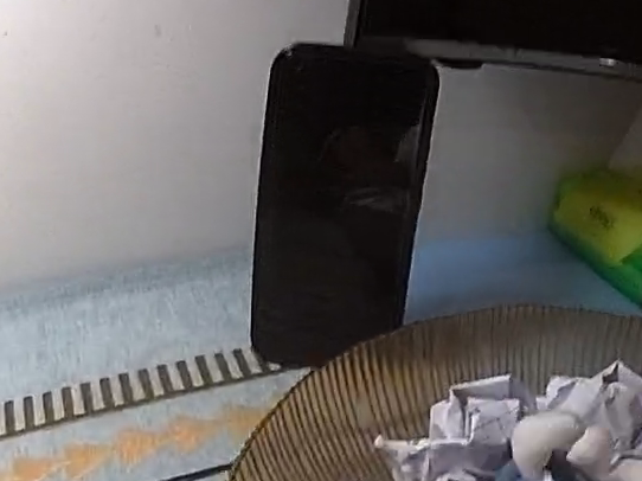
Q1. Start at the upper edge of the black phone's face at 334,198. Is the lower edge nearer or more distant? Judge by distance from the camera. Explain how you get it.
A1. Normal (right, down, forward): x=-0.10, y=0.31, z=-0.94
Result: More distant

